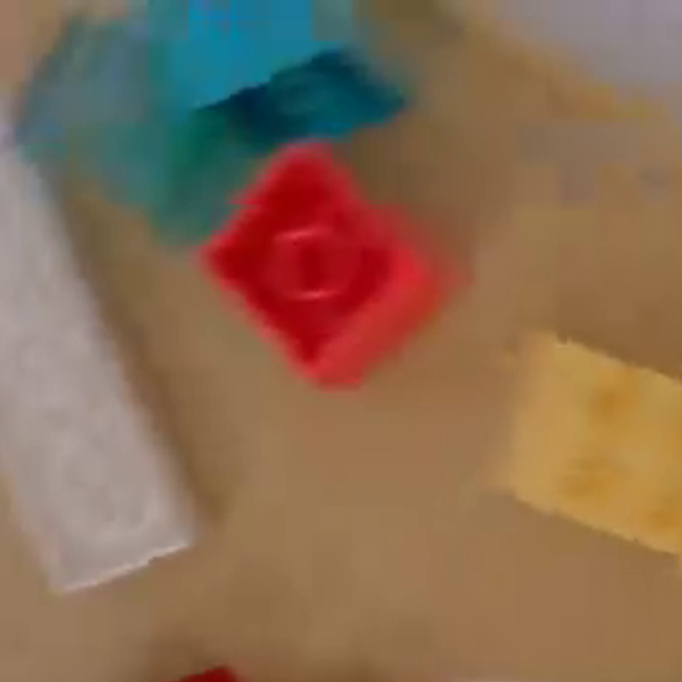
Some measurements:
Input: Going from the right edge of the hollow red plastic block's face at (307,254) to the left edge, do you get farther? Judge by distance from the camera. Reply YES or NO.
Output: YES
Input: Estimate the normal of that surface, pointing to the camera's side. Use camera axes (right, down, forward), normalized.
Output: x=-0.50, y=-0.10, z=-0.86
